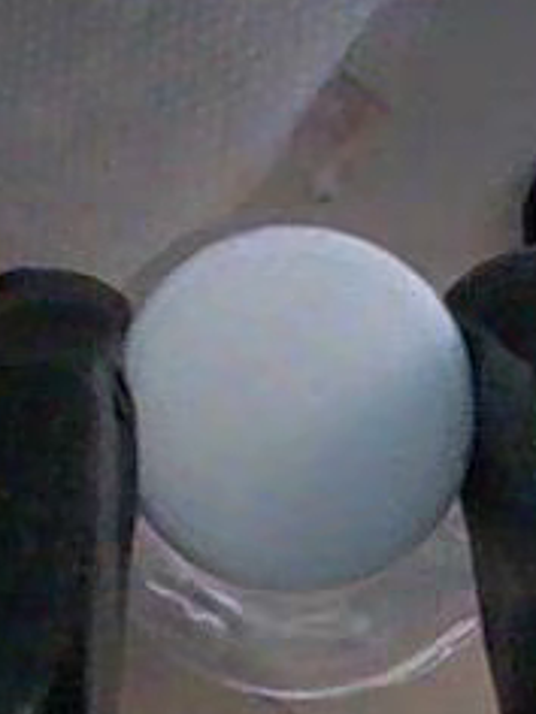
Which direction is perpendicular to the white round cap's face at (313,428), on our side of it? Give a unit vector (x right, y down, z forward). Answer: x=0.03, y=-0.06, z=-1.00
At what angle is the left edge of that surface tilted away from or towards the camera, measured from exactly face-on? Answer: towards the camera by 4°
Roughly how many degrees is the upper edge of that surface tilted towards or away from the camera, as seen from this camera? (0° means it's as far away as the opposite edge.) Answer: 0°
